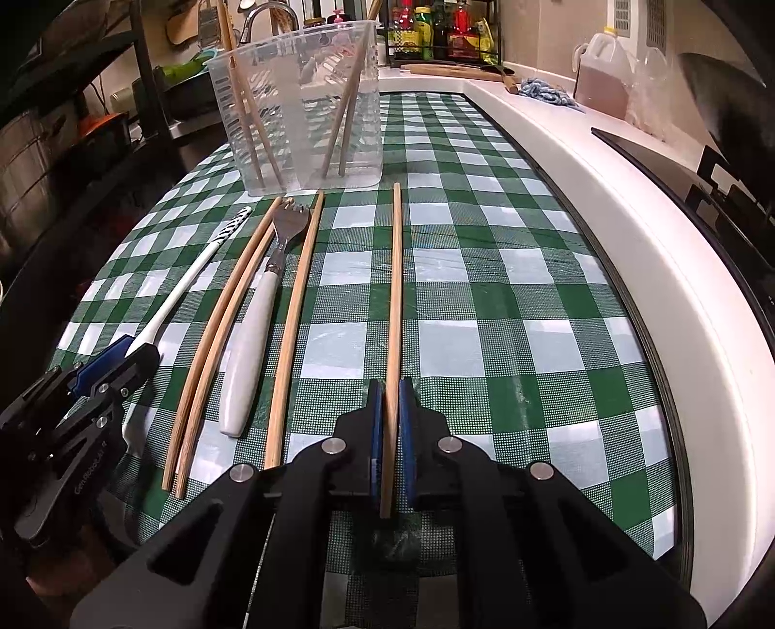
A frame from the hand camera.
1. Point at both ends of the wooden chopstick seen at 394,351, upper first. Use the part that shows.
399,182 and 386,518
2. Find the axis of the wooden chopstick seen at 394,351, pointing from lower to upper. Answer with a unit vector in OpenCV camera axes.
[0.04, -0.79, 0.62]
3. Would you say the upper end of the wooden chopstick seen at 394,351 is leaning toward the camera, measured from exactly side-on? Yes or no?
No.
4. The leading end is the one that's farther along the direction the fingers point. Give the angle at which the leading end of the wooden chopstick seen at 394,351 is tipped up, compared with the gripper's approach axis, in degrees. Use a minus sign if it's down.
38
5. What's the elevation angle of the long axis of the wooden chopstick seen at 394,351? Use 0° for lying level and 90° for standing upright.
0°.
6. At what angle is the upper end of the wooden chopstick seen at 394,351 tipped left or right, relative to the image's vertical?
Right by 2°.
